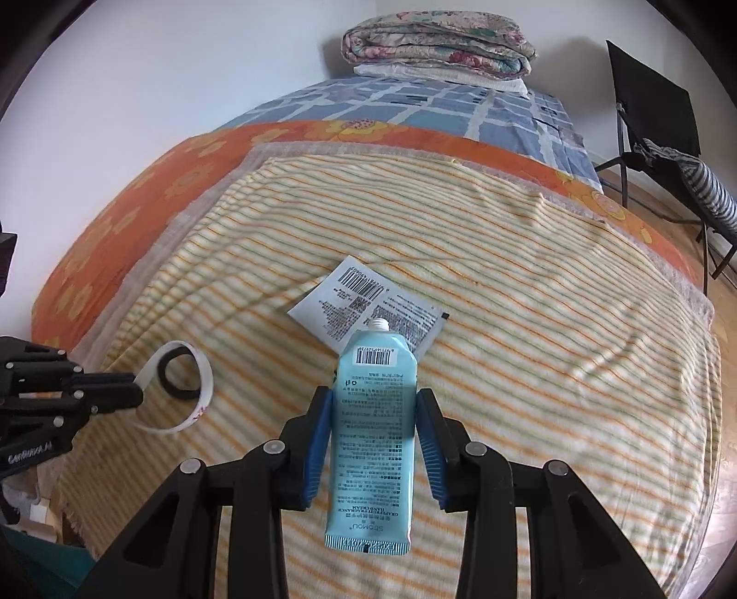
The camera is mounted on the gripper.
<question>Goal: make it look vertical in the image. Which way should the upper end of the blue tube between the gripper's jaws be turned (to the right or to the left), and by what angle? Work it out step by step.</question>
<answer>Ends: upper 378,317; lower 369,555
Result: Turn it to the left by 2 degrees.</answer>
